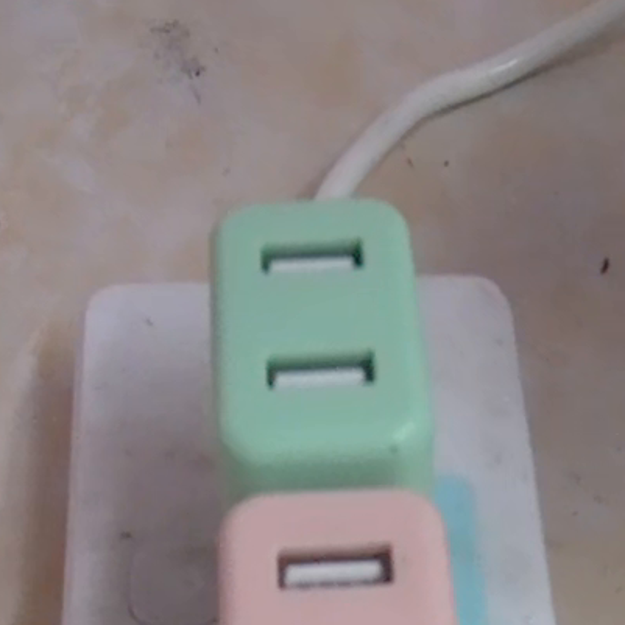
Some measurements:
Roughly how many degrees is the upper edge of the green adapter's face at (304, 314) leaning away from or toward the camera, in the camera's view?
48° away
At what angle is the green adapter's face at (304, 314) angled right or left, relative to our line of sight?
4° left
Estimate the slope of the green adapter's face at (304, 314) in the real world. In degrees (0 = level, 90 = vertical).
2°
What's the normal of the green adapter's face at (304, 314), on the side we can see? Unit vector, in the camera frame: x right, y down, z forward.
[-0.04, -0.74, -0.67]
